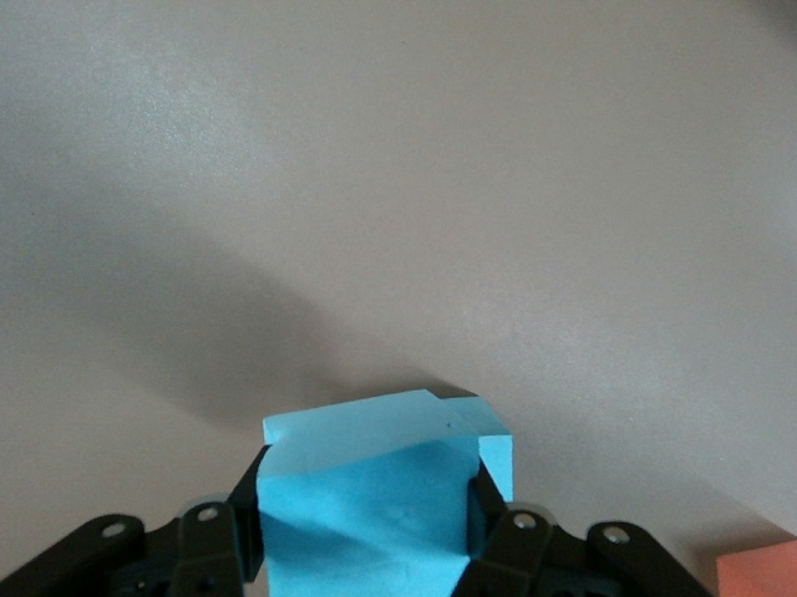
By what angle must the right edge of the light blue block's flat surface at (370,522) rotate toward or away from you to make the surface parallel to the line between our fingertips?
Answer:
Turn it 11° toward me
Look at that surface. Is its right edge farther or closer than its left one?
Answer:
Farther
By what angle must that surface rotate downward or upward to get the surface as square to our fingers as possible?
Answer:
Turn it 1° upward
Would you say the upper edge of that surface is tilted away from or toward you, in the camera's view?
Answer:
Toward me
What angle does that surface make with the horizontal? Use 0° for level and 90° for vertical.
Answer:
5°
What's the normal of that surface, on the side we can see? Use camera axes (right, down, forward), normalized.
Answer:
(0.19, 0.08, -0.98)
